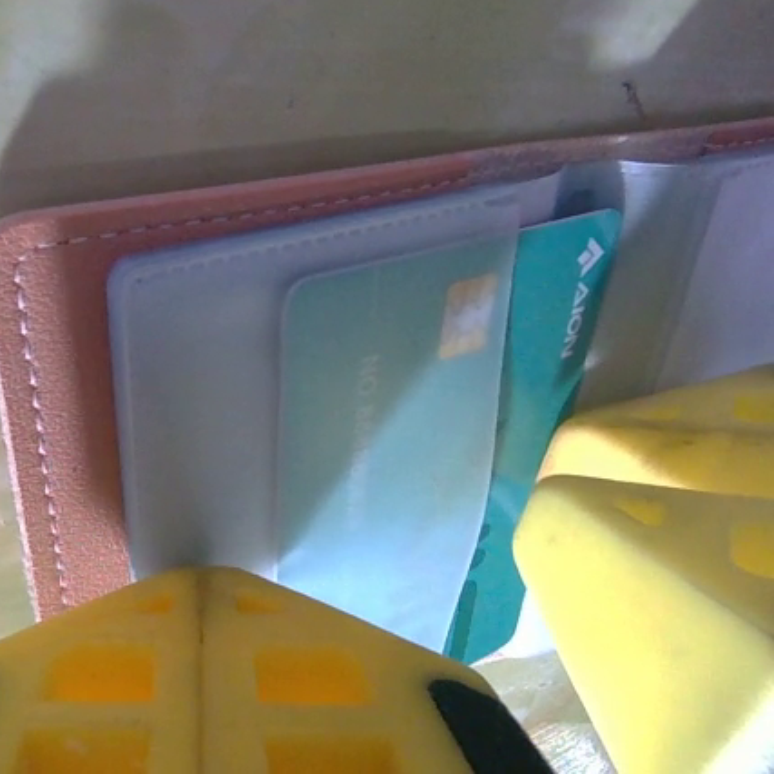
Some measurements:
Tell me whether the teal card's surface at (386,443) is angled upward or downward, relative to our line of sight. downward
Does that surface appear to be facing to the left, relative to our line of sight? no
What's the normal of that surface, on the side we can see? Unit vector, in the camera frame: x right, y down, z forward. x=0.59, y=0.44, z=-0.67
